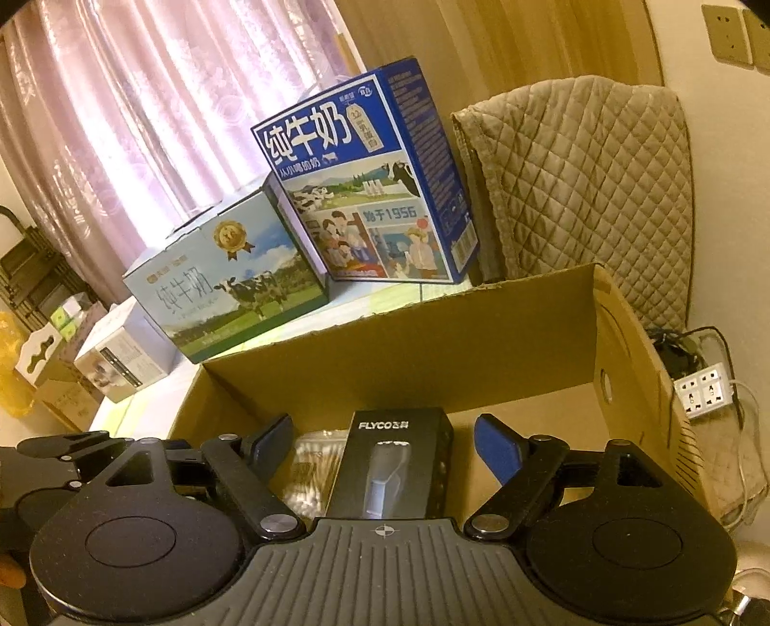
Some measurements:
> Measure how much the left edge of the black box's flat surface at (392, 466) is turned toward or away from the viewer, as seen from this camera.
away by 23 degrees
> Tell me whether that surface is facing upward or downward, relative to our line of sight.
up
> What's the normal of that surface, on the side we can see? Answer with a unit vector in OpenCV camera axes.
[-0.37, -0.71, -0.60]
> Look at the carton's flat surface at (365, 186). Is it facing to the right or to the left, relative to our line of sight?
left
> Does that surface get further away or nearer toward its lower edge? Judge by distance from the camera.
further away
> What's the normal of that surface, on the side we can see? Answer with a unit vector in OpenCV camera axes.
[-0.47, 0.67, -0.57]
